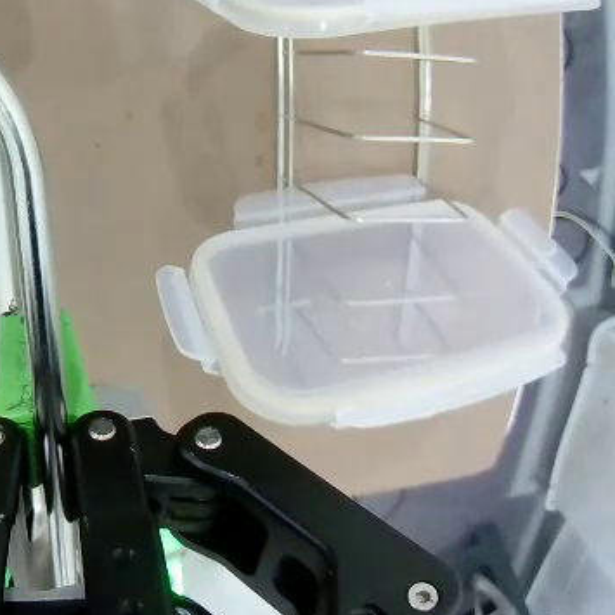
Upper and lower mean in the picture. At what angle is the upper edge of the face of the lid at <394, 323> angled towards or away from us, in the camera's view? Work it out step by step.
Normal (right, down, forward): x=0.05, y=-0.85, z=-0.53
Result: Away from us by 57°.
